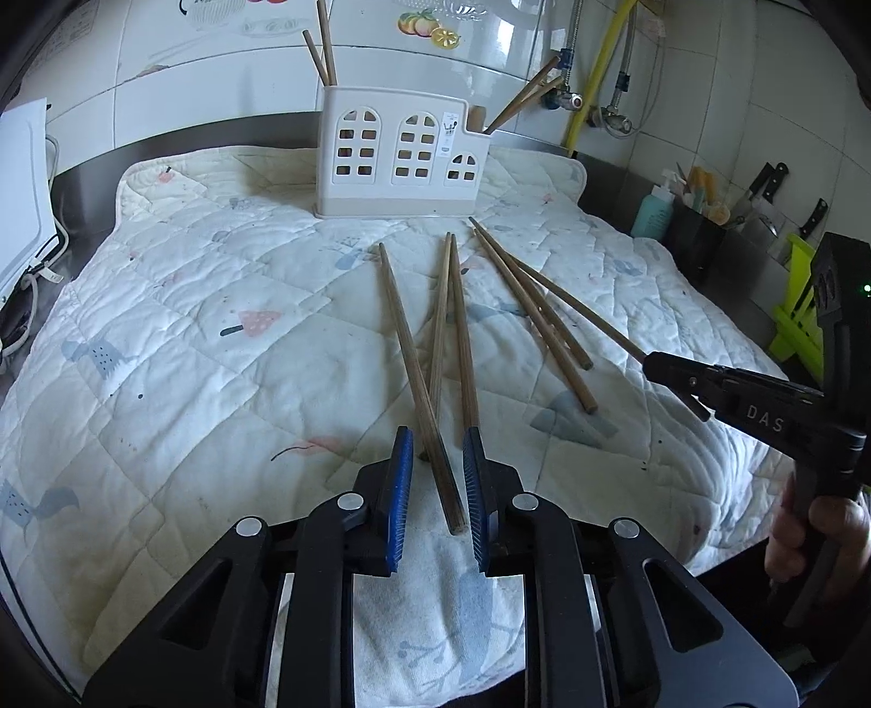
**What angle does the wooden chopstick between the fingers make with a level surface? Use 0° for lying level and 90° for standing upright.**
1 degree

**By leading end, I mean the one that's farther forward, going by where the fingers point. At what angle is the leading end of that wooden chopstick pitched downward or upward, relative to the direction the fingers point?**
upward by 27 degrees

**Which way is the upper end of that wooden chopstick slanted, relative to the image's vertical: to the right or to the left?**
to the left

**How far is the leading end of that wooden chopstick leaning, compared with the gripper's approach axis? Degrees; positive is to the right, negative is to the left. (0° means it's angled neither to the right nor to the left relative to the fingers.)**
-15

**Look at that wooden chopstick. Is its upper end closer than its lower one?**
no

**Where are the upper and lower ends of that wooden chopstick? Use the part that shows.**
(380, 243) and (460, 533)

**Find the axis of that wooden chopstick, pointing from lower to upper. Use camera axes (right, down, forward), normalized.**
[-0.23, -0.66, 0.71]

